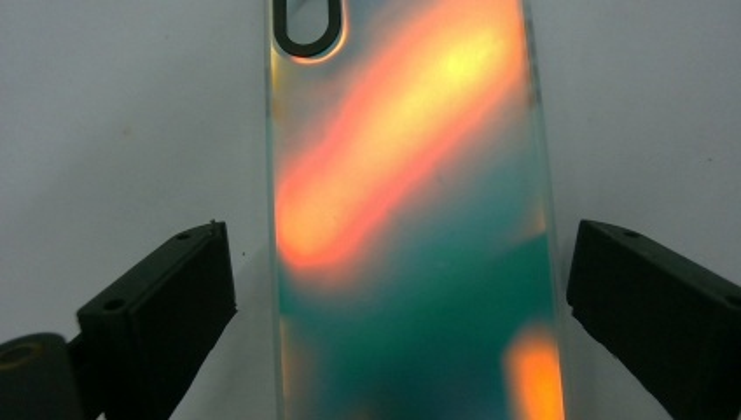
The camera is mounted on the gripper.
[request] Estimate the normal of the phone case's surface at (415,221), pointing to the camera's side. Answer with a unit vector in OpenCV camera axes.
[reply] (-0.10, -0.10, -0.99)
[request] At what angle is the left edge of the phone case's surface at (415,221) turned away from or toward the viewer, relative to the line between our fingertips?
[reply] 6° away from the viewer
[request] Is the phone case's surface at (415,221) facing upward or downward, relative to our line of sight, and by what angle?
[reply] 4° upward
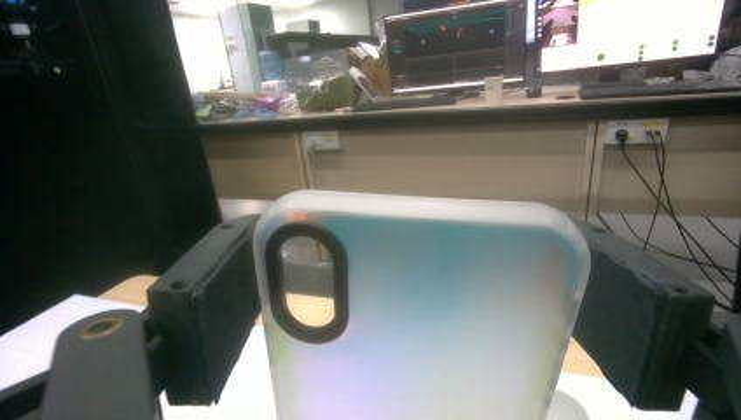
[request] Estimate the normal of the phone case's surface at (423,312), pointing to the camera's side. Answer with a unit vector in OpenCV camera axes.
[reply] (-0.06, 0.37, -0.93)
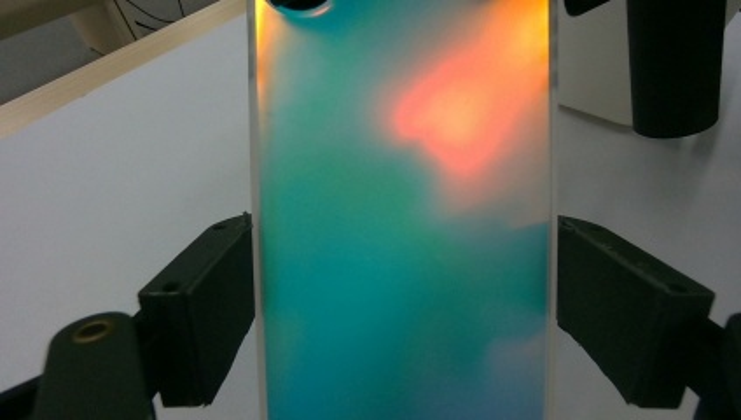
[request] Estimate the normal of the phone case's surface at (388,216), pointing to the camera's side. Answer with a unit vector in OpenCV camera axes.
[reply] (0.02, -0.02, -1.00)
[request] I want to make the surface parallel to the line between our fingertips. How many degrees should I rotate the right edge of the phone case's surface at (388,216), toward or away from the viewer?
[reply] turn it 1° toward the viewer
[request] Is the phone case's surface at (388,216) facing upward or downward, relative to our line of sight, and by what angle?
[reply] 0°
